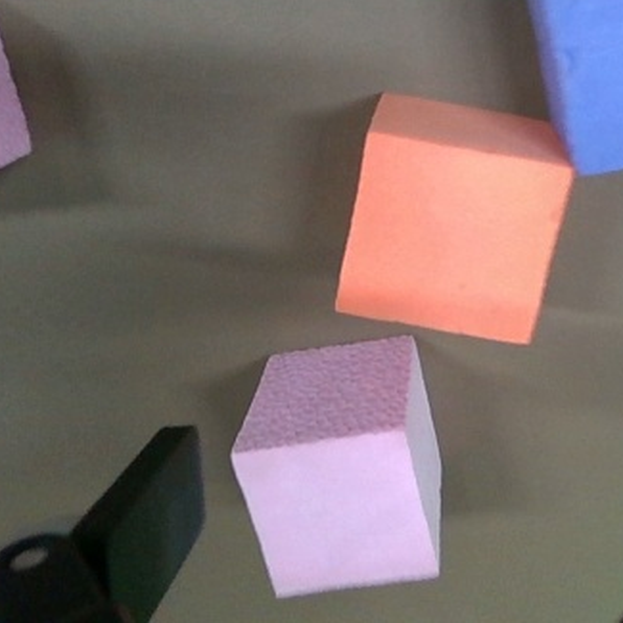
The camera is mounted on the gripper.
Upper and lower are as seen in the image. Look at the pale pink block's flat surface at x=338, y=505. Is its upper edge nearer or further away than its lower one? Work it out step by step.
Normal (right, down, forward): (-0.16, 0.37, -0.91)
Result: nearer
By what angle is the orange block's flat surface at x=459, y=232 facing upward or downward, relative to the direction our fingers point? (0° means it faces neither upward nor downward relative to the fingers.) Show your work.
Normal (right, down, forward): (-0.16, 0.48, -0.86)
Fingers: (0.19, -0.30, 0.93)
Result: 11° down
